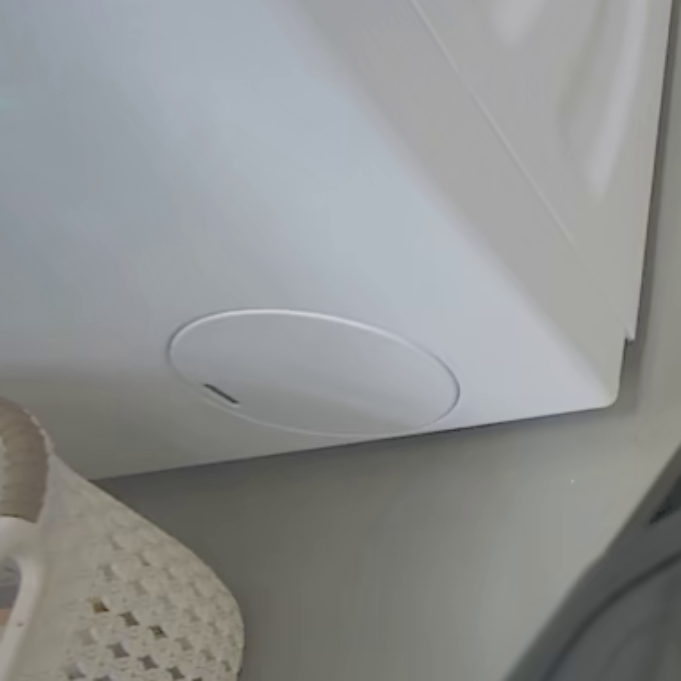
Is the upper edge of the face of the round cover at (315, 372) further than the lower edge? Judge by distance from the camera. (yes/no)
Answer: no
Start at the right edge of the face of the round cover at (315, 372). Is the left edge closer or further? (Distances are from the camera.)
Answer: further
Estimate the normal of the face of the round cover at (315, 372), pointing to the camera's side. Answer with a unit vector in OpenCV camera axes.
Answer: [-0.22, 0.85, -0.48]
